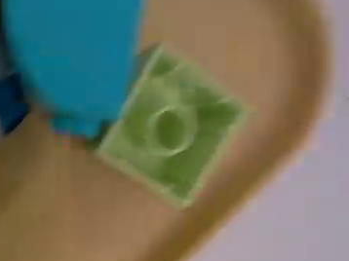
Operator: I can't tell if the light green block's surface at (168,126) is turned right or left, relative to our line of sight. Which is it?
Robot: Right.
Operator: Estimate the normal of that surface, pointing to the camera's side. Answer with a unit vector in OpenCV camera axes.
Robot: (0.45, 0.09, -0.89)
